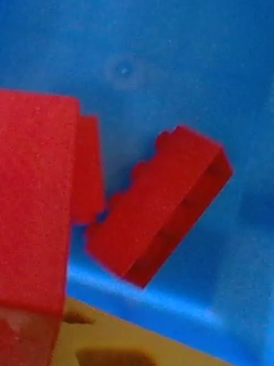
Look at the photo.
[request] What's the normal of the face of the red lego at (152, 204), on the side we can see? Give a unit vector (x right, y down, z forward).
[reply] [-0.13, -0.23, -0.97]
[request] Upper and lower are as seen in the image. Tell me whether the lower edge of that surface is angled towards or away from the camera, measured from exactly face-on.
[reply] Towards the camera.
